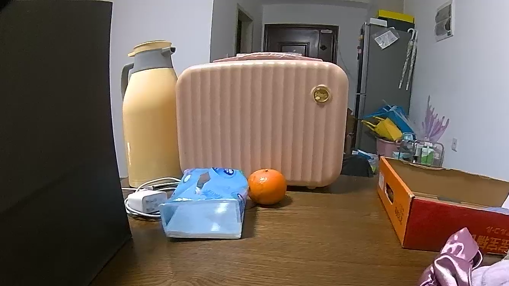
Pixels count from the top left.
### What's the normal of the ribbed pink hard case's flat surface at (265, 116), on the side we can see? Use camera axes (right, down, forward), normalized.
[-0.18, 0.18, -0.97]

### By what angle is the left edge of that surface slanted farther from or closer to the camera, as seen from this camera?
8° farther from the camera

